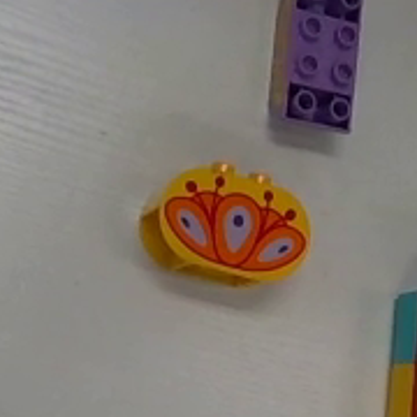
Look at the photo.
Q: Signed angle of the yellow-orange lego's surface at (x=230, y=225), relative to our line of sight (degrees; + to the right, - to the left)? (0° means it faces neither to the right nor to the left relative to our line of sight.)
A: 20
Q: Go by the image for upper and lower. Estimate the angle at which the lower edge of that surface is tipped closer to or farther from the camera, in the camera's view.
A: 7° closer
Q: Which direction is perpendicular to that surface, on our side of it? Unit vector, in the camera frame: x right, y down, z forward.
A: [0.31, -0.14, -0.94]
